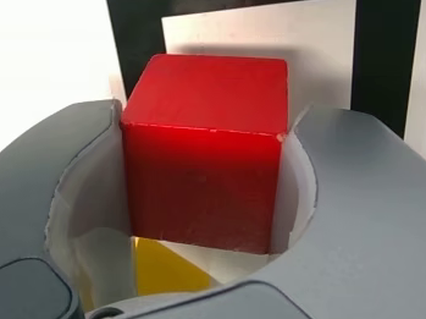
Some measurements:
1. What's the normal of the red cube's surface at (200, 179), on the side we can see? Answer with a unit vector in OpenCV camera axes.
(-0.10, 0.50, -0.86)
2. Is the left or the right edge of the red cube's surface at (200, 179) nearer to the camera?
right
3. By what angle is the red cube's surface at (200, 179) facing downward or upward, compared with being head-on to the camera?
33° down
